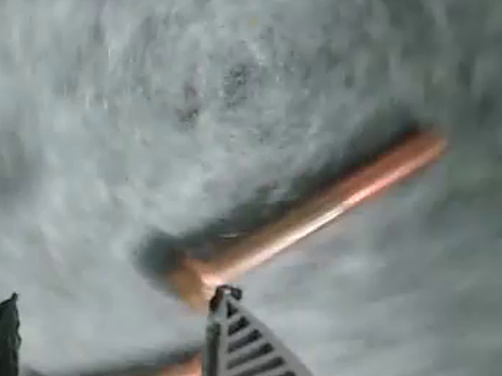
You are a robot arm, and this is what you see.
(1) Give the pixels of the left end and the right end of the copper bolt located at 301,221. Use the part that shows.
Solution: 178,294 and 443,137
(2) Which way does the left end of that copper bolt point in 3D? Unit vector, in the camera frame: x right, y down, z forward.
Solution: x=-0.84, y=0.54, z=-0.10
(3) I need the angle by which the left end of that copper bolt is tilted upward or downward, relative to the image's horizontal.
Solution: 31° downward
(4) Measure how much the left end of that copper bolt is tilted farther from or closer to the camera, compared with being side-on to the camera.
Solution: 8° closer to the camera
